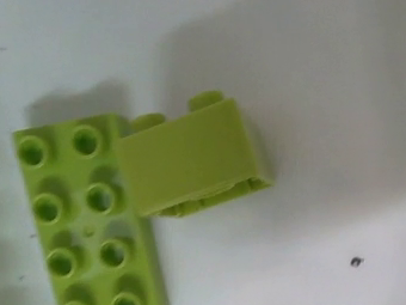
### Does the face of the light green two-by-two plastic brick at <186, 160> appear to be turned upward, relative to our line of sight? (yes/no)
Yes.

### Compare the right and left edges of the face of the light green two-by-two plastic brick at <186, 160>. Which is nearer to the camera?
Right.

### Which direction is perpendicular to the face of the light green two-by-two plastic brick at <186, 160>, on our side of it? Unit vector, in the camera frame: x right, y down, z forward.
[-0.27, -0.18, -0.95]

